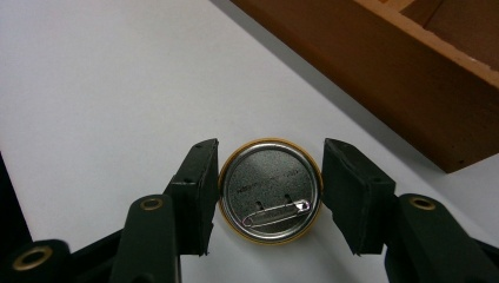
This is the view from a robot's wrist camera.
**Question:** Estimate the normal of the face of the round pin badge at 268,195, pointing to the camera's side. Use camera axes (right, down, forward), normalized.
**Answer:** (-0.03, -0.17, -0.98)

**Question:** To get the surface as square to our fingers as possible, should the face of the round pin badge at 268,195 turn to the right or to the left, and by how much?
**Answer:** Turn it 3° to the right

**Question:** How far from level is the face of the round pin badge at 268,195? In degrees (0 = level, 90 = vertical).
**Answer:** 16°

